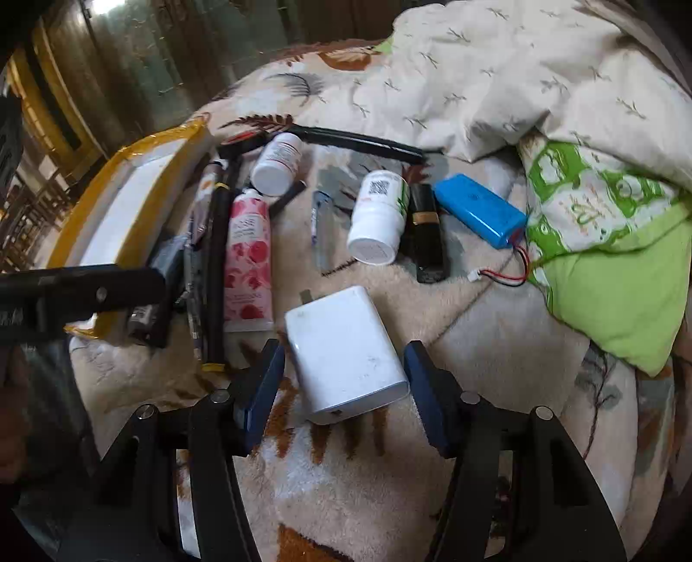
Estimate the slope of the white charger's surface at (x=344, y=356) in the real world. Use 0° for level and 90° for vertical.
11 degrees
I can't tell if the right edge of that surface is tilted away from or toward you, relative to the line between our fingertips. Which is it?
Toward me
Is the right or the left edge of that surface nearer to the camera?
The right edge
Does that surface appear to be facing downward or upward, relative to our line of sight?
Upward
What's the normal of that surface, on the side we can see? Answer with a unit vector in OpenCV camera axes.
[-0.22, -0.59, -0.78]
